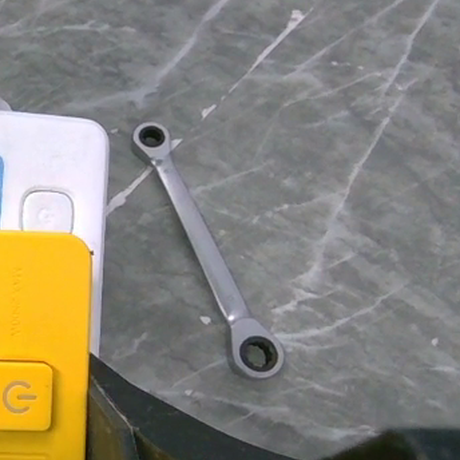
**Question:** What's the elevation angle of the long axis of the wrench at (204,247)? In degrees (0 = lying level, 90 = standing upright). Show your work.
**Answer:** Ends: lower (267,377); upper (143,123)
Axis, upper to lower (right, down, forward): x=0.41, y=0.86, z=-0.29
Up: x=0.30, y=-0.43, z=-0.85
Result: 0°

